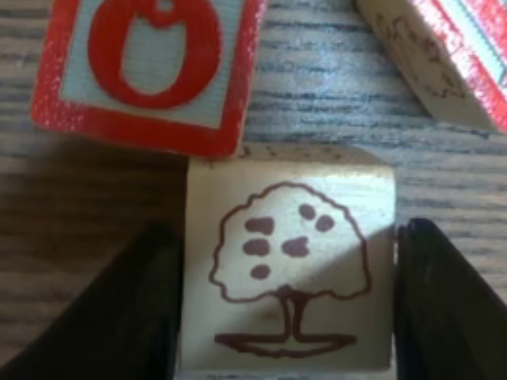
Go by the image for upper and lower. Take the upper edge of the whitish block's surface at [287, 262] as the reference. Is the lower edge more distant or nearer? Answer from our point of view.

more distant

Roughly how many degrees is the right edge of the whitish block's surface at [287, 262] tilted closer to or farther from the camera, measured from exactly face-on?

3° farther

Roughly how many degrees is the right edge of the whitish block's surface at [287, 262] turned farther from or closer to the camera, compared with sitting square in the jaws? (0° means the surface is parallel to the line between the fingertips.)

2° farther

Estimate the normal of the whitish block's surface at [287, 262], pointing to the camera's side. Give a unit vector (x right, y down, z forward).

x=-0.01, y=0.20, z=-0.98

